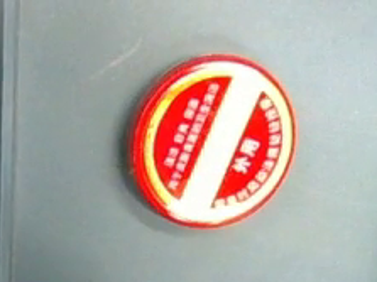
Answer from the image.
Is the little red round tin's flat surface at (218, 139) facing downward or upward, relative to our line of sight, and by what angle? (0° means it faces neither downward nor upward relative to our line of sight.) 4 degrees down.
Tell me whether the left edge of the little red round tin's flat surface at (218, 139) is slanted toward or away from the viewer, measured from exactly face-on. Toward.
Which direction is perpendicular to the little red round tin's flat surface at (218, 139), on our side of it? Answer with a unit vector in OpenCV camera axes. (0.16, 0.07, -0.99)
